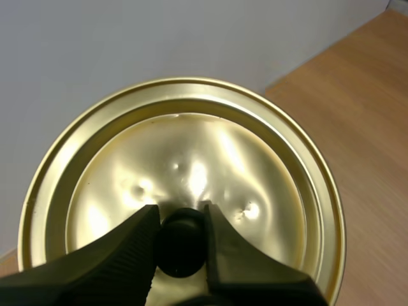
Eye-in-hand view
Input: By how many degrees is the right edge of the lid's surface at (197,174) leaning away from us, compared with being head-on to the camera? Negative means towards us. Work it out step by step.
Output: Normal (right, down, forward): (-0.01, -0.15, -0.99)
Result: -2
